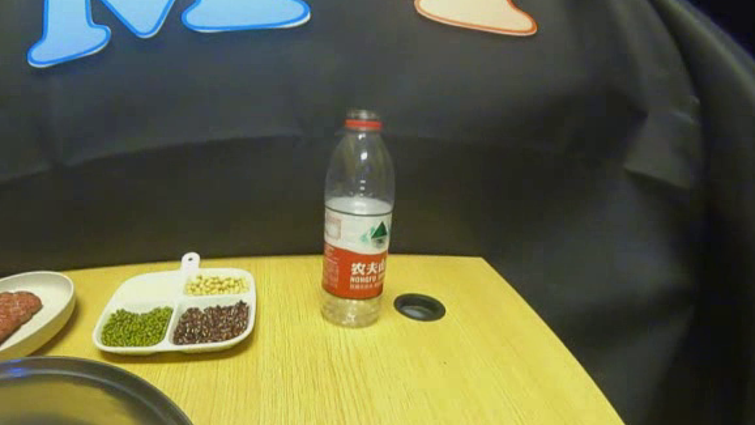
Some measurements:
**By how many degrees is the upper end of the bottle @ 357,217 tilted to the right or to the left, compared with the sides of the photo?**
2 degrees right

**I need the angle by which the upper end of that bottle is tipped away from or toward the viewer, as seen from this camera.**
8 degrees toward

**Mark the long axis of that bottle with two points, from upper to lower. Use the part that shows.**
358,110 and 350,326

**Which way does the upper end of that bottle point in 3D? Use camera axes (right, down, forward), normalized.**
(0.06, -0.99, -0.10)

